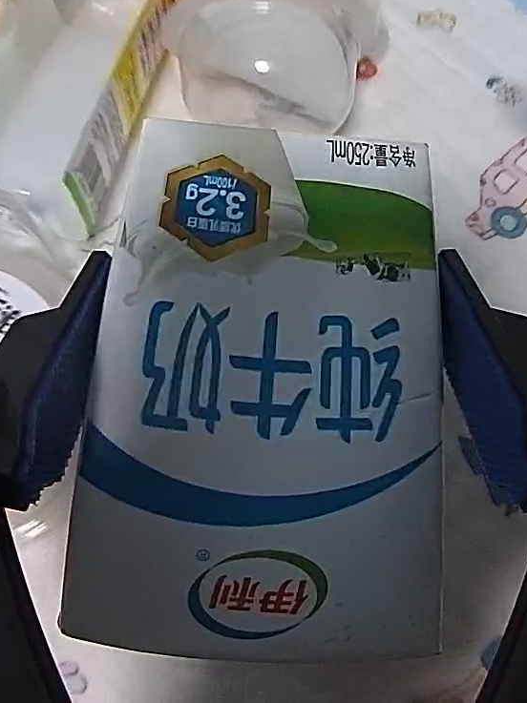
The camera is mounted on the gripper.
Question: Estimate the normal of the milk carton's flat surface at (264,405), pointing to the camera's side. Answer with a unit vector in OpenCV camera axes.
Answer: (0.05, -0.28, -0.96)

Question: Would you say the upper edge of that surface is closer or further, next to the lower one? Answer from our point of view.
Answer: Further.

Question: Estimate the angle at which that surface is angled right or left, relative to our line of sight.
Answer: 3° right.

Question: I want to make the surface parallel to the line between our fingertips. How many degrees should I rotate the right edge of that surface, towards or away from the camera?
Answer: Turn it 2° towards the camera.

